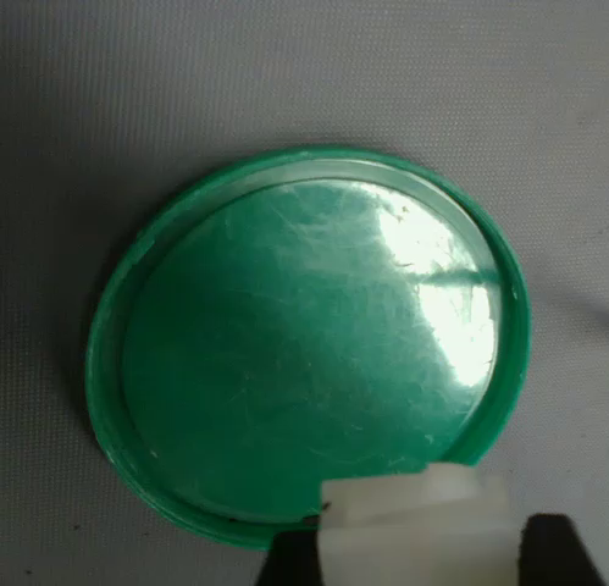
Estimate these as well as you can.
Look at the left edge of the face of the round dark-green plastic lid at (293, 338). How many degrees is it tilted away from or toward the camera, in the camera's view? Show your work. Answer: Normal (right, down, forward): (0.14, 0.34, -0.93)
Result: 8 deg toward
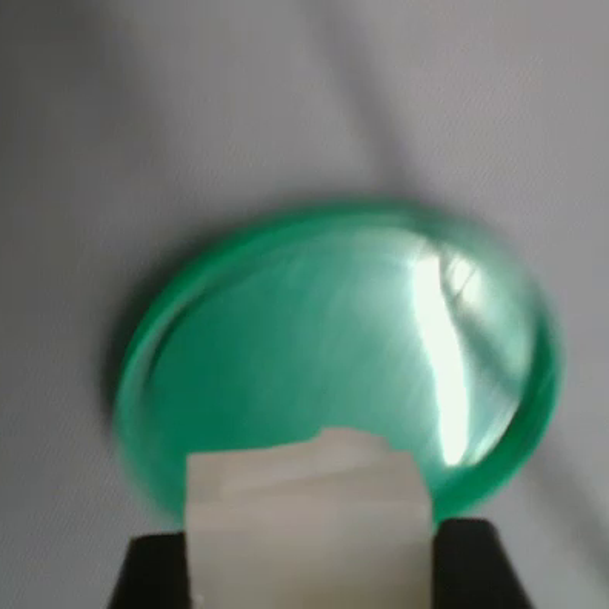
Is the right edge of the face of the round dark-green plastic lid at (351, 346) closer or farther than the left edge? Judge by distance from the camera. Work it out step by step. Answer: Normal (right, down, forward): (0.17, 0.53, -0.83)
Result: farther
